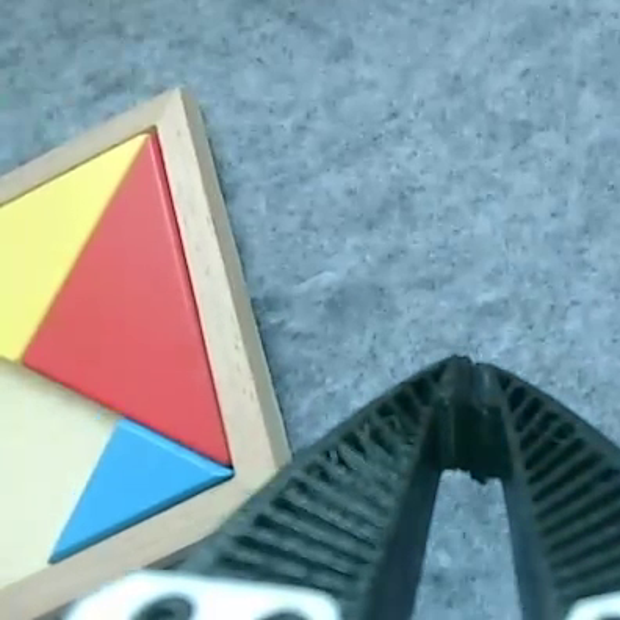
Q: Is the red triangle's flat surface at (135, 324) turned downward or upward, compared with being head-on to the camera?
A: upward
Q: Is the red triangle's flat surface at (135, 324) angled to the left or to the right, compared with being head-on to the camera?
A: to the left
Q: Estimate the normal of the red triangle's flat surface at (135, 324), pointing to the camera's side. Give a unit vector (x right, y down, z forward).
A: [-0.47, -0.27, -0.84]
